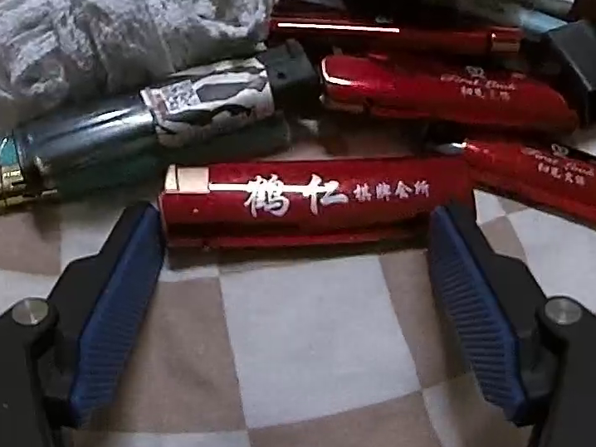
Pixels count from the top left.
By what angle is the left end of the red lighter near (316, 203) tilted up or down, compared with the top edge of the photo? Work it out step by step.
Ends: left (160, 213); right (471, 185)
Result: 5 deg down
